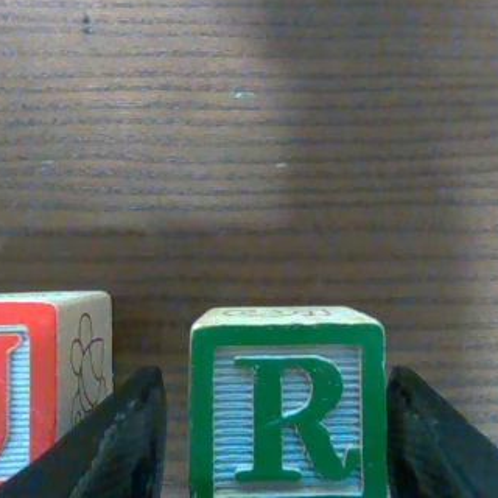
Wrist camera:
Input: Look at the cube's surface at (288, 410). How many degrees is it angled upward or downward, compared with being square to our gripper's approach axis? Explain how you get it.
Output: Normal (right, down, forward): x=-0.06, y=-0.18, z=-0.98
Fingers: x=0.04, y=-0.49, z=0.87
Result: Up by 40°.
